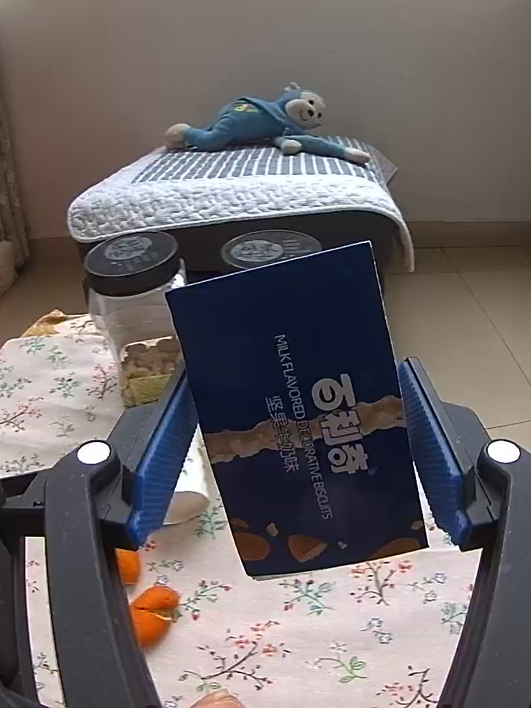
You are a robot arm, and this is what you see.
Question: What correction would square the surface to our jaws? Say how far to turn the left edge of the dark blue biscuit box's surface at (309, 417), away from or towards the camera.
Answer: Turn it towards the camera by 6°

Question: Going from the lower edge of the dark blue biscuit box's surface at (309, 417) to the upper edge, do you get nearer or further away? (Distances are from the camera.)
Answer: Nearer

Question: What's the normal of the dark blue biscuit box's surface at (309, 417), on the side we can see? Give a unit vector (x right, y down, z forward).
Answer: [-0.16, 0.14, -0.98]

